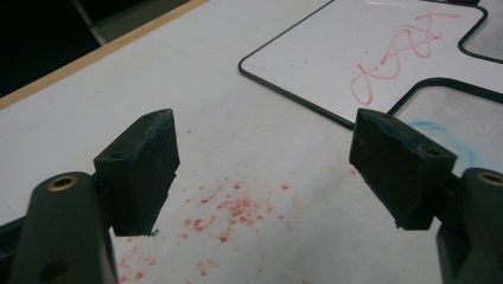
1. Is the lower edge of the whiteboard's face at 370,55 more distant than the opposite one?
No
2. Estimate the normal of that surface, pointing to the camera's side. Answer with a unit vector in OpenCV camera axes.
x=-0.21, y=-0.64, z=-0.74
